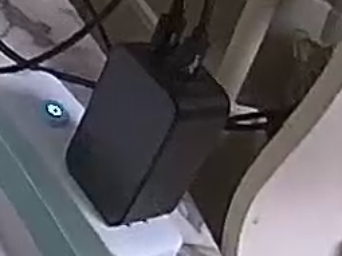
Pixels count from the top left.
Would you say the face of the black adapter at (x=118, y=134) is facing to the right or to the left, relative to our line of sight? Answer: Left.
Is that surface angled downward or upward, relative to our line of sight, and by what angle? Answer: Down by 10°.
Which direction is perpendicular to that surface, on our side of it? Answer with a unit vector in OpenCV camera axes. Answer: x=-0.62, y=0.12, z=-0.77
